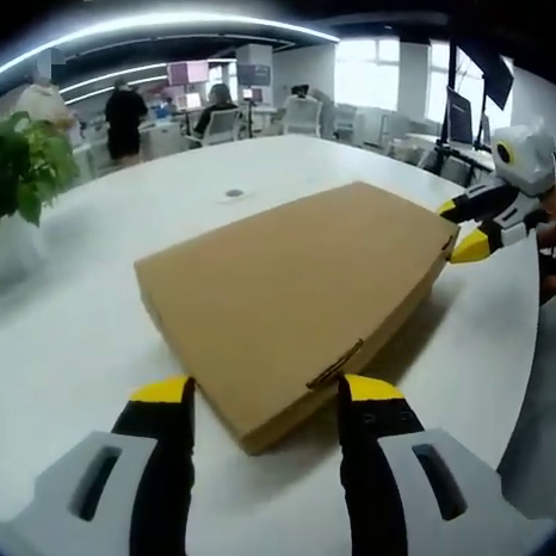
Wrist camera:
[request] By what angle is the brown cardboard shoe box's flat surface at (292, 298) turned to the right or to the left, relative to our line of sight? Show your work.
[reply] Normal (right, down, forward): [0.02, -0.75, -0.66]
Result: Right by 5 degrees.
